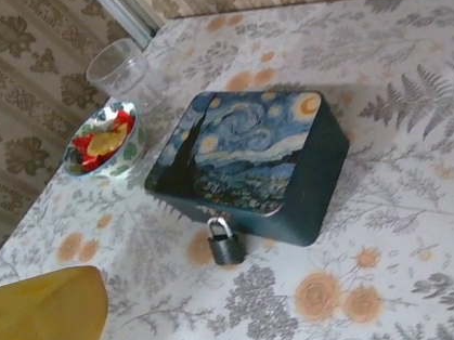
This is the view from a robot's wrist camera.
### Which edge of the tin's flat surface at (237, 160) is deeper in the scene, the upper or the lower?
Upper.

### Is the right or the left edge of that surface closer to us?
Right.

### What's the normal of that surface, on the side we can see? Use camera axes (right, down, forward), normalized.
(-0.55, -0.50, -0.67)

